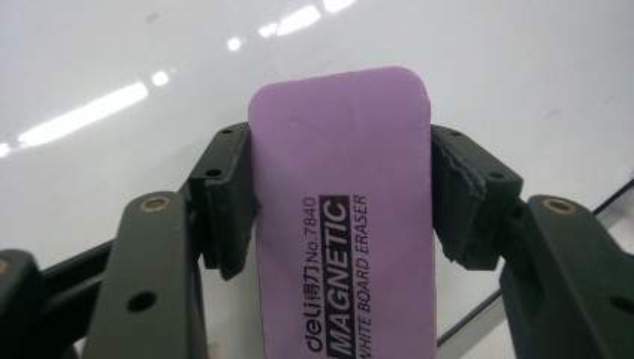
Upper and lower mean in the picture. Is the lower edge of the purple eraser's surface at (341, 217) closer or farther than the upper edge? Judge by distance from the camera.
Farther
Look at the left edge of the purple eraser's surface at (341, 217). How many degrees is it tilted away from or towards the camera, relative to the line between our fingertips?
Away by 14 degrees
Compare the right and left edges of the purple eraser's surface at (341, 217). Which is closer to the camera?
Right
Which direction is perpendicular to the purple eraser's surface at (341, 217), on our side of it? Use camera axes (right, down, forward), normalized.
[-0.25, 0.07, -0.97]
